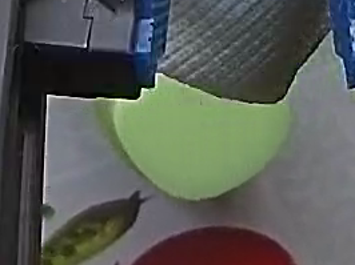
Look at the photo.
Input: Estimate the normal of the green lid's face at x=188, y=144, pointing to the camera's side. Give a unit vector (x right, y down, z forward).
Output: x=0.20, y=0.30, z=-0.93
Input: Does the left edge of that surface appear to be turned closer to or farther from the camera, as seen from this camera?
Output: Closer
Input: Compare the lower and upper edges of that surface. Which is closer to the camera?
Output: Upper
